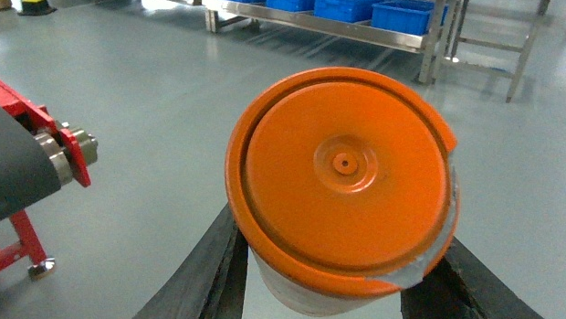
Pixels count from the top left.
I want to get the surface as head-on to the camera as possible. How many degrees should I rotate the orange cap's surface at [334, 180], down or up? Turn it down by 4 degrees
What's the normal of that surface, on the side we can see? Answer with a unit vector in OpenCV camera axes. x=-0.02, y=-0.12, z=-0.99
